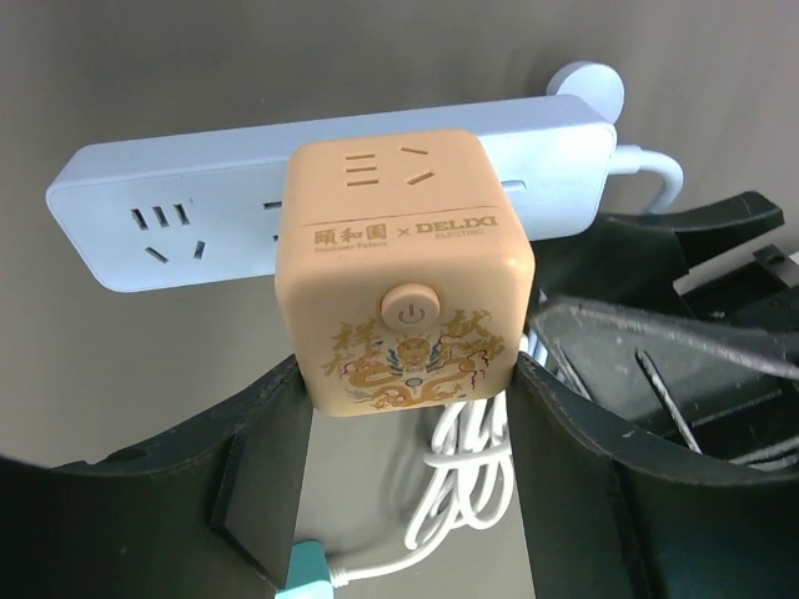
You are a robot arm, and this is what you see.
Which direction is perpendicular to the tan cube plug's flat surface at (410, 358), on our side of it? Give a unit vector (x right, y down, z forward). (0.13, 0.59, -0.80)
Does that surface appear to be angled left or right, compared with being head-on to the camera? right
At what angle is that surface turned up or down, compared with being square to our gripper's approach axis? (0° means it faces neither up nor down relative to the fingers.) up by 13 deg
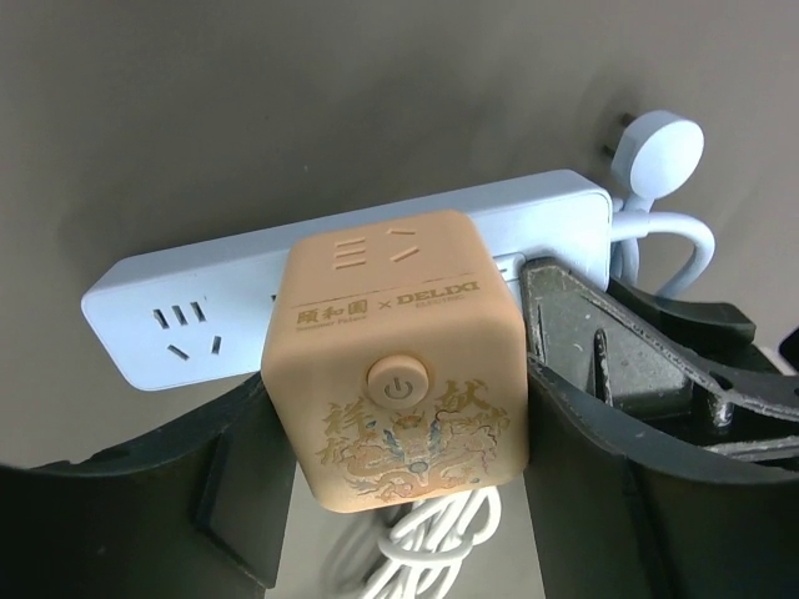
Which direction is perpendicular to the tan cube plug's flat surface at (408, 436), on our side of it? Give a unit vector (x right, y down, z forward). (0.07, 0.44, -0.90)
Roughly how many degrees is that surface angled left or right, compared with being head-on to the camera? right by 7 deg
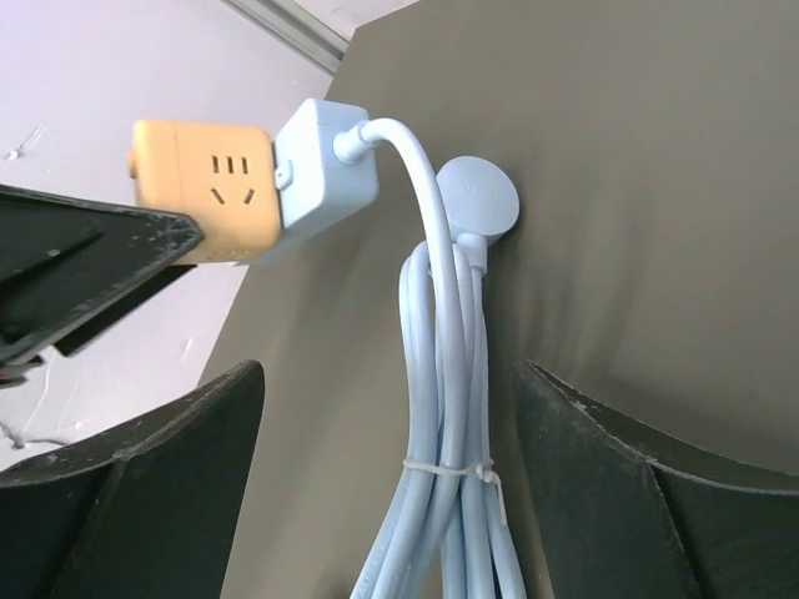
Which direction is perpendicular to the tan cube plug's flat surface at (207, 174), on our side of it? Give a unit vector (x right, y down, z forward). (0.43, -0.11, -0.90)
